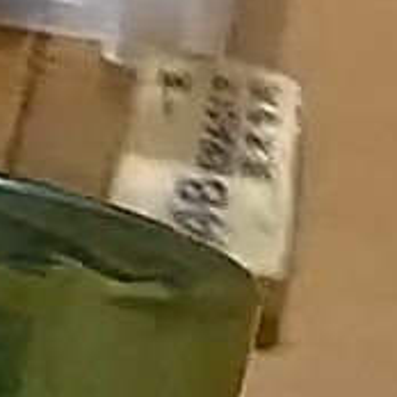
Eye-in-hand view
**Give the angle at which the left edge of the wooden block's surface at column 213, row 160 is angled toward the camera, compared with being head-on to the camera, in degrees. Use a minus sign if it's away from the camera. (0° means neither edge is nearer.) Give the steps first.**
Normal (right, down, forward): [0.08, -0.70, -0.71]
Result: 7

